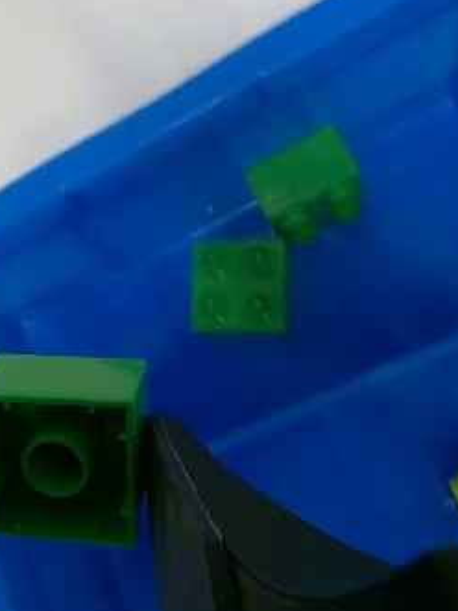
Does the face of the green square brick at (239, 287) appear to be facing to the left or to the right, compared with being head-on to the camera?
To the left
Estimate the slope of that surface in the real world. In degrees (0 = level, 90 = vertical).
4 deg
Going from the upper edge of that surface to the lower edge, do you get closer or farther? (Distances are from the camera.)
Closer
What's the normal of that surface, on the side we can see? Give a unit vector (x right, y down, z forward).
[-0.22, -0.12, -0.97]
